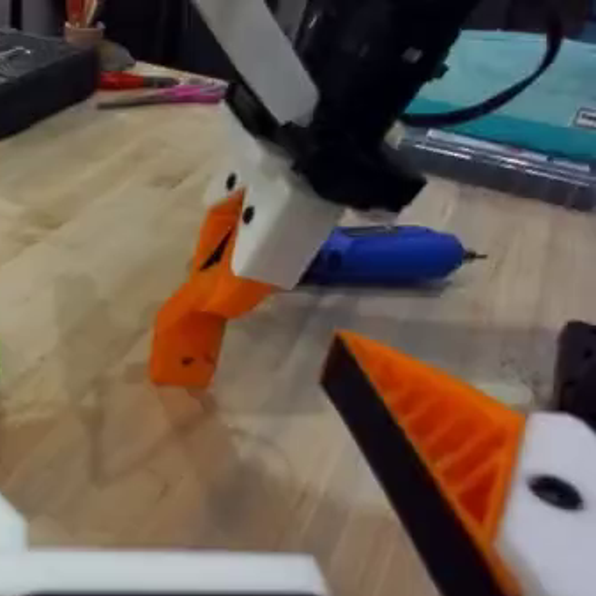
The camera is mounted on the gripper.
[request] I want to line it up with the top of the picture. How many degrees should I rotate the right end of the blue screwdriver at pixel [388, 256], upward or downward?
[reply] 0 deg
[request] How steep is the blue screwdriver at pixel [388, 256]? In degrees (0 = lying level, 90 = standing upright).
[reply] 3 deg
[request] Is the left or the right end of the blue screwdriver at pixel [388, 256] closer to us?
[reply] the left end
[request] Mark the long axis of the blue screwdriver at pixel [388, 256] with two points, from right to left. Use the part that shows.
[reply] [483, 257] and [303, 255]
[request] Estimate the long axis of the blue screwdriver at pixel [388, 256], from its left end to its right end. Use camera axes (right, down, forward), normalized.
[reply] (0.94, 0.02, 0.33)
